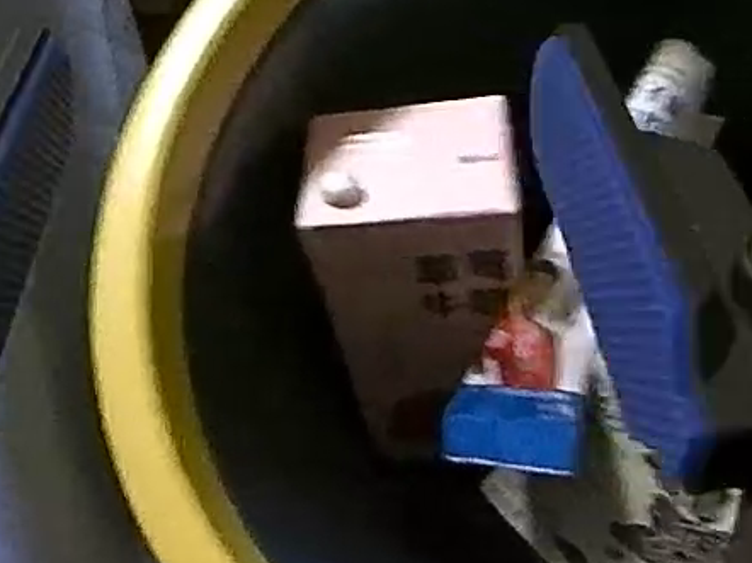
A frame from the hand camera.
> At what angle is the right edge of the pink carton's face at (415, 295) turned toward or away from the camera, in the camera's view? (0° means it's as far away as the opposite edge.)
4 deg toward the camera
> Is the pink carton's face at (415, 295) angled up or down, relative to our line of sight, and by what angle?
54 deg down
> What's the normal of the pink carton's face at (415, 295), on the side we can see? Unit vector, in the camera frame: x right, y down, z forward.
[-0.07, 0.80, -0.59]
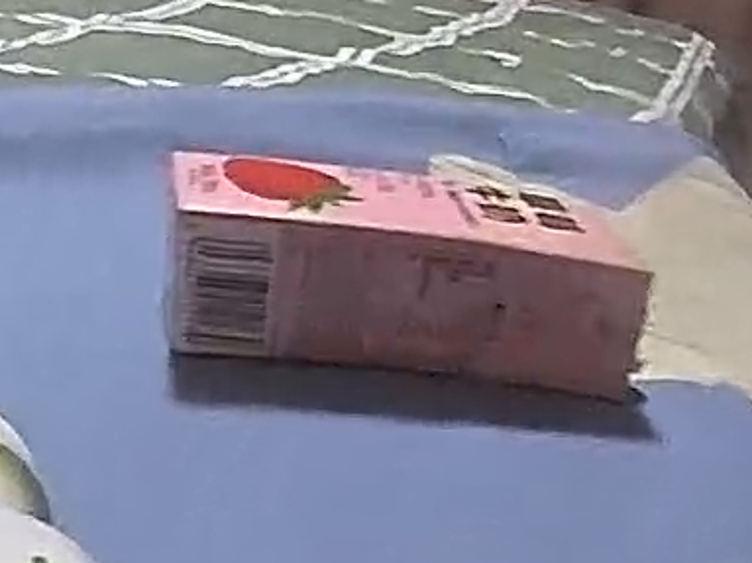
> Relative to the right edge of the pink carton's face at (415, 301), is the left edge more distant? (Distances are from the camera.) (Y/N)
N
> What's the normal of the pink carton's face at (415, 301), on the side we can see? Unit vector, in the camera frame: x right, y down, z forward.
[0.15, 0.30, -0.94]
